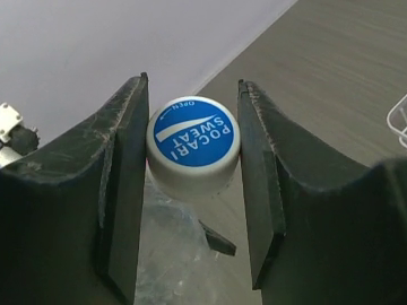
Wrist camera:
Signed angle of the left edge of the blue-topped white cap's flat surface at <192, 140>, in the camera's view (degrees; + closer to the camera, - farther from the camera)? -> 2
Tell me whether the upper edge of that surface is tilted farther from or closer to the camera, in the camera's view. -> farther
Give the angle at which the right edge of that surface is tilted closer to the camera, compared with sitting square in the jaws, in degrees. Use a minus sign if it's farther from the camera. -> -3
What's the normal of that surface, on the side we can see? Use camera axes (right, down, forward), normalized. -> x=0.05, y=-0.50, z=-0.87
